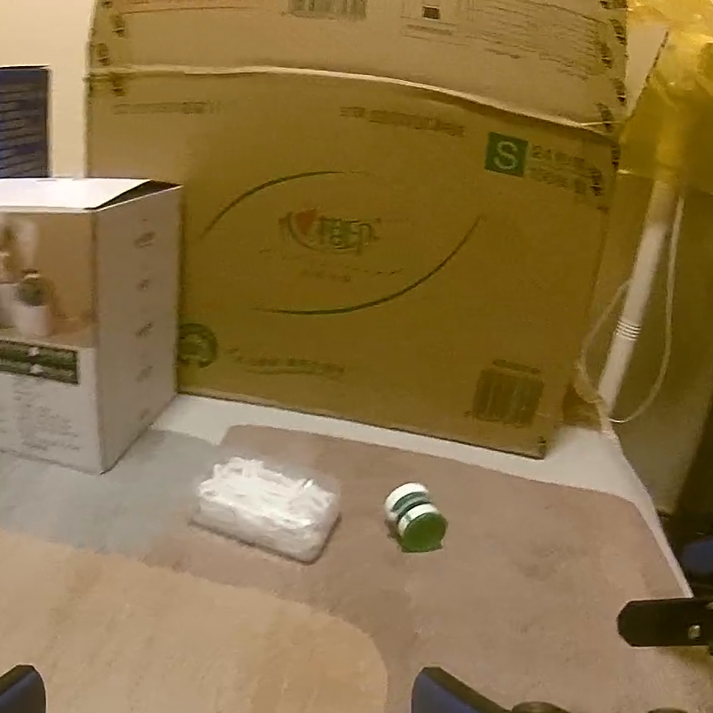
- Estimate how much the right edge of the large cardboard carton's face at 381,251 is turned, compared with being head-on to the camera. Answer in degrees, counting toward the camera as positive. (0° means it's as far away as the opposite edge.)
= 1
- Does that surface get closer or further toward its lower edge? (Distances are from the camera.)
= further
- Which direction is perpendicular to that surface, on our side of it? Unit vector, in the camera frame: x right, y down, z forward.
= (-0.06, 0.36, -0.93)
